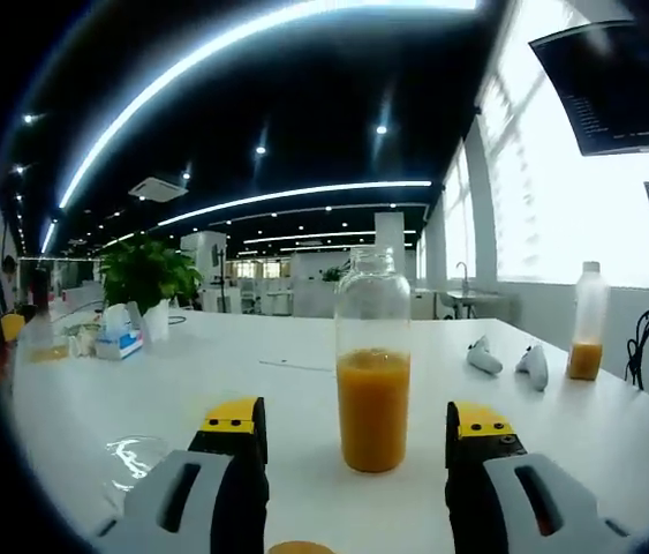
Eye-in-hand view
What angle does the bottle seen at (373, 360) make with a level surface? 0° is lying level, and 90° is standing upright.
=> 86°
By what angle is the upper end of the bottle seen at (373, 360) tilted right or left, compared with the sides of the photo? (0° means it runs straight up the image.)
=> right by 1°
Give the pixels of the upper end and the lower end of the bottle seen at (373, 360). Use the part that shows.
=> (373, 247) and (371, 471)
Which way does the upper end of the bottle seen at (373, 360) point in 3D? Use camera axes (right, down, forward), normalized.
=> (0.01, -1.00, 0.06)
